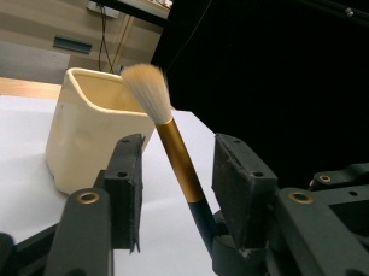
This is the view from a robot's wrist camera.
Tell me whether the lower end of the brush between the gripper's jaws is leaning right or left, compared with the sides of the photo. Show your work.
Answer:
Ends: lower (217, 251); upper (139, 62)
Result: Right
